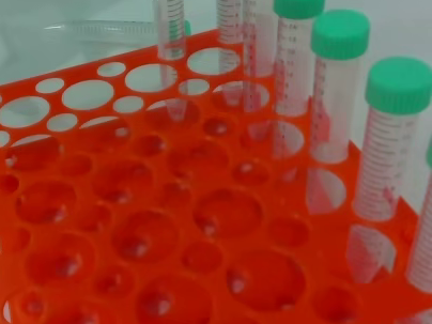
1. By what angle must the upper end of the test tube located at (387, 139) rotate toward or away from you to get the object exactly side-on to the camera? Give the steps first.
Ends: upper (404, 57); lower (371, 220)
Axis, lower to upper (right, down, forward): (-0.03, -0.68, -0.73)
Result: Turn it 45° away from me
